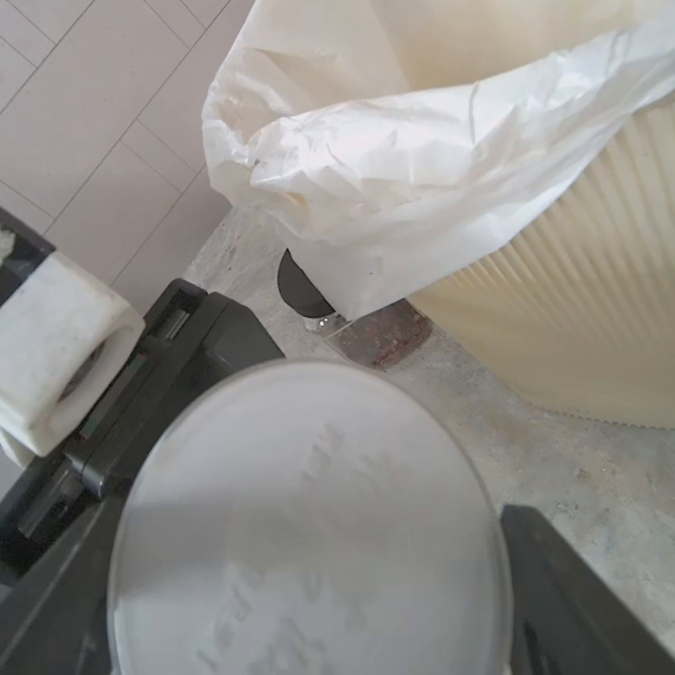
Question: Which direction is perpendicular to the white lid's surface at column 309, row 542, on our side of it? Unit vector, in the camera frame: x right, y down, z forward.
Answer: [0.09, -0.32, -0.94]

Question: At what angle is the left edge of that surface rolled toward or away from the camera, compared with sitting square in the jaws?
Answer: toward the camera by 2°

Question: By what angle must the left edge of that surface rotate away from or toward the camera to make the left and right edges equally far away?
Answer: turn it away from the camera by 3°

